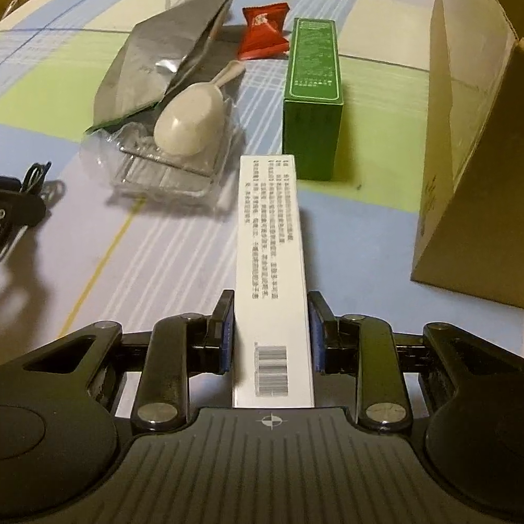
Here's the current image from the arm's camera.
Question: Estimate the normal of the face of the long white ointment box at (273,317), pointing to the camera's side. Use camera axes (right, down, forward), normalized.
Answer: [-0.04, -0.57, -0.82]

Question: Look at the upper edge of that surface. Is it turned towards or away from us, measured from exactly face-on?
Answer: Away from us.

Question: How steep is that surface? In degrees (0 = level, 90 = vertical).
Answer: 4°.

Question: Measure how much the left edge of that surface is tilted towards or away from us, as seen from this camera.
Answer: 1° away from us.

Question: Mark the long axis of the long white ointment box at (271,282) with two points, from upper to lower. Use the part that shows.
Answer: (265,154) and (277,409)

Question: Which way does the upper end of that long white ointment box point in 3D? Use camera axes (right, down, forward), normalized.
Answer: [-0.03, -0.82, 0.57]

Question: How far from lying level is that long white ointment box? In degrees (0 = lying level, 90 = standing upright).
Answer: 4°.

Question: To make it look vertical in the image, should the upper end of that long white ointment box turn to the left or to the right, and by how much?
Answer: Turn it 3° to the right.

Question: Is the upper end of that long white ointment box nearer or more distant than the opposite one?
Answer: More distant.

